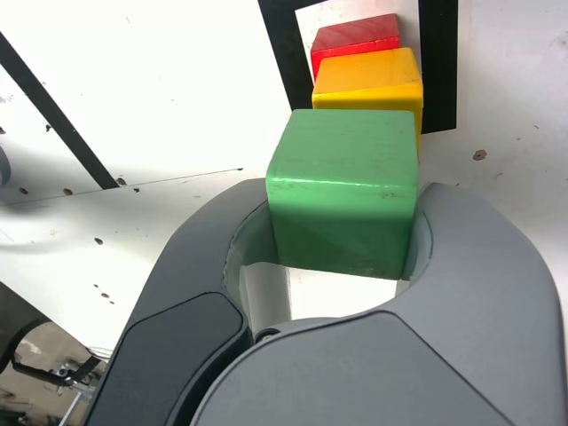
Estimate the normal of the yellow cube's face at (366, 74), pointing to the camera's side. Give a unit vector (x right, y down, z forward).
x=-0.20, y=-0.72, z=-0.67
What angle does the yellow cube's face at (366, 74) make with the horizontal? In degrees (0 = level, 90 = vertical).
88°
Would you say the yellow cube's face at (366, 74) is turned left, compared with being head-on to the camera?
yes
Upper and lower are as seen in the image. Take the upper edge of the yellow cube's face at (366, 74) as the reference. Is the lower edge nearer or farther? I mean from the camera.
nearer
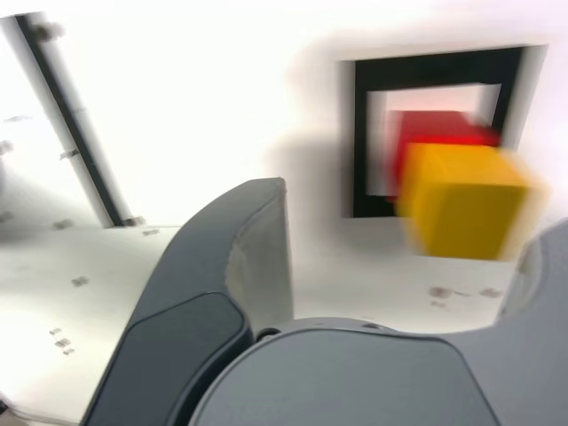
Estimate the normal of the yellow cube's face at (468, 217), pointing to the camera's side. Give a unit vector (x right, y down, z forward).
x=-0.17, y=0.48, z=-0.86
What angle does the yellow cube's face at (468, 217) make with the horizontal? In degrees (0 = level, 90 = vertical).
7°
